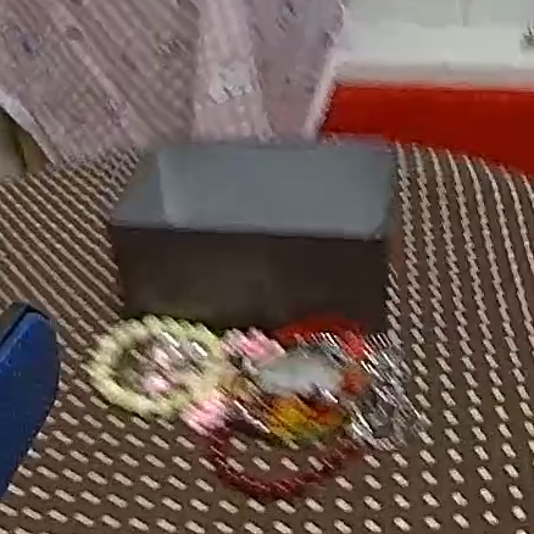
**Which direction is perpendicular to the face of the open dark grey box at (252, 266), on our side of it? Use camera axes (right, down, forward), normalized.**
(-0.18, 0.57, -0.80)

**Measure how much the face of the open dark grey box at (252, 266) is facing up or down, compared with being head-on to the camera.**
Down by 36°.

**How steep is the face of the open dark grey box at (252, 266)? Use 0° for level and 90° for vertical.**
89°.

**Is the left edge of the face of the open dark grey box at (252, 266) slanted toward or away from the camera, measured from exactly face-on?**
Away.

